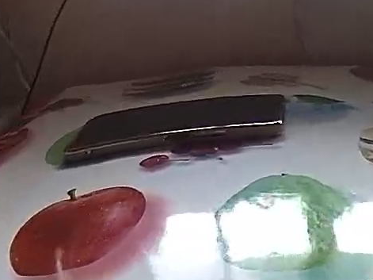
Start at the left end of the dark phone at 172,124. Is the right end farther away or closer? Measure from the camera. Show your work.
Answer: Ends: right 285,113; left 60,147
Axis, left to right (right, down, forward): [0.99, -0.09, -0.14]
Result: Closer.
